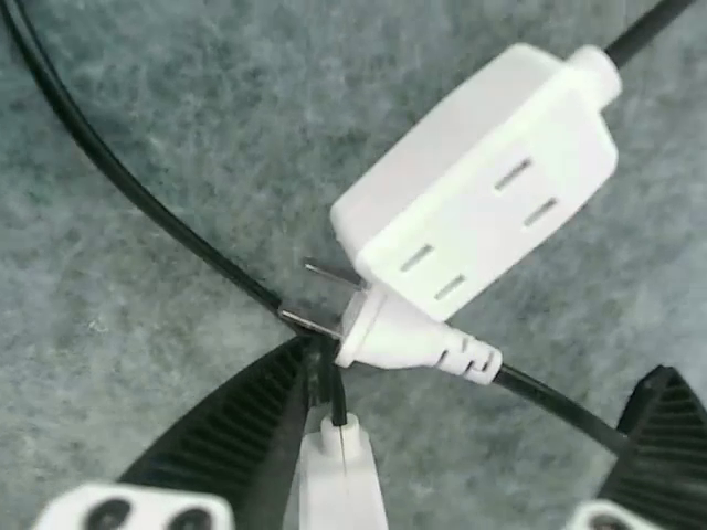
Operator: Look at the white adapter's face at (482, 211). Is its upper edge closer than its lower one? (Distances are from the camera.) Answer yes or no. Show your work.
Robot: Normal (right, down, forward): [0.07, 0.46, -0.89]
Result: Yes
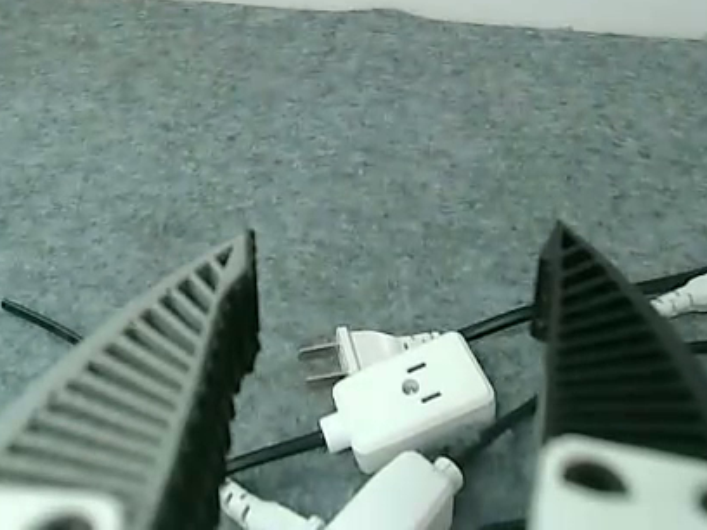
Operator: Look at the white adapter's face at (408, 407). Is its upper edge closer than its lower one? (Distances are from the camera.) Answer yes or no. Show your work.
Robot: Normal (right, down, forward): [-0.16, -0.62, -0.77]
Result: No
